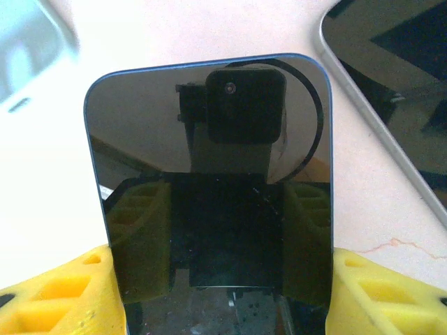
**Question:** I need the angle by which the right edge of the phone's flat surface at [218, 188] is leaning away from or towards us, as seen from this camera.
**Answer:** 5° towards us.

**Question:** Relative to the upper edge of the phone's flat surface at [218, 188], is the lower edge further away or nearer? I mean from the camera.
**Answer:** Further away.

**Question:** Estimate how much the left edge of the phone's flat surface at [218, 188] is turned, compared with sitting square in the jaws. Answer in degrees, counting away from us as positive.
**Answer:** 3

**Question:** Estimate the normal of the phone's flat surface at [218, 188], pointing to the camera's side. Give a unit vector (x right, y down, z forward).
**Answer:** [-0.06, 0.22, -0.97]

